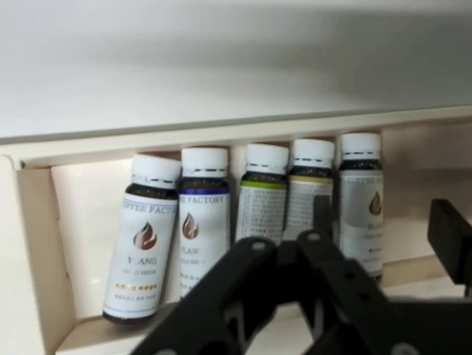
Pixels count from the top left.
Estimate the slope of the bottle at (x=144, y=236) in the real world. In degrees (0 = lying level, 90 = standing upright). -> 0°
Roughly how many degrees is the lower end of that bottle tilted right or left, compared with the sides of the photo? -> left by 13°
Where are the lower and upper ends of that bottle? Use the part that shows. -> (x=125, y=324) and (x=162, y=157)
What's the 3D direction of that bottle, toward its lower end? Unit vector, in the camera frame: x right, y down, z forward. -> (-0.21, 0.98, 0.02)
